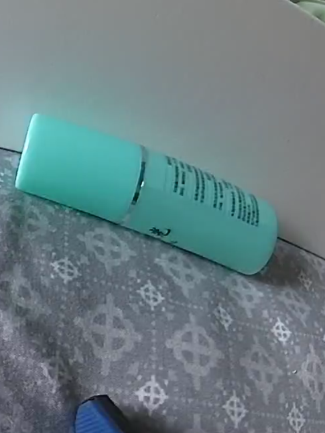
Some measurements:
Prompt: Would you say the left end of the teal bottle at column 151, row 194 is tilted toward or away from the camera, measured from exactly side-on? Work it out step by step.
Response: Ends: left column 22, row 148; right column 272, row 253
Axis, right to left (right, down, forward): (-0.90, -0.33, -0.29)
Result: toward

